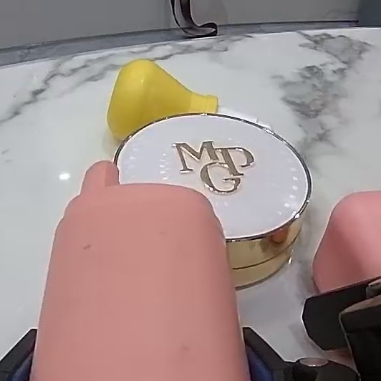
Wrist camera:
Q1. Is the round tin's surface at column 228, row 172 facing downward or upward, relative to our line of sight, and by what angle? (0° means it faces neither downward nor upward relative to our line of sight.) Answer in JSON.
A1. {"direction": "up", "degrees": 51}

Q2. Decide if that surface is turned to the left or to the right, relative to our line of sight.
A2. right

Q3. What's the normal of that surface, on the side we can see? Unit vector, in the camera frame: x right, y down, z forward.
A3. x=0.11, y=-0.75, z=-0.65

